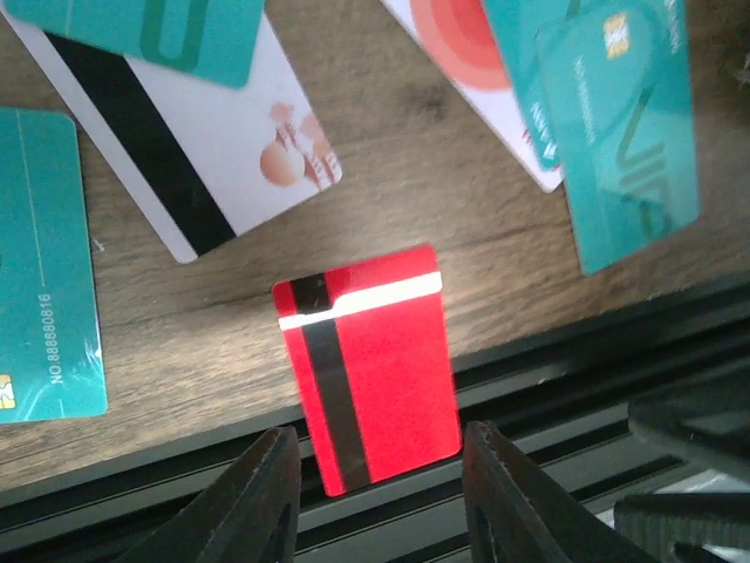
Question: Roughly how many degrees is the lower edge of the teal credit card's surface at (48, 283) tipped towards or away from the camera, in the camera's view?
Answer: away by 19°

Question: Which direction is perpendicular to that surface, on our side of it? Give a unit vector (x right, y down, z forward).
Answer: [0.27, 0.30, -0.91]

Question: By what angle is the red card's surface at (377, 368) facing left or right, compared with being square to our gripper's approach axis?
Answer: right by 15°

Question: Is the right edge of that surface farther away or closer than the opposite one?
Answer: farther away

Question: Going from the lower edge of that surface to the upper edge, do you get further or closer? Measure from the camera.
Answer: closer

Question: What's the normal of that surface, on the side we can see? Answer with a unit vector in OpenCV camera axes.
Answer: [0.25, 0.29, -0.92]

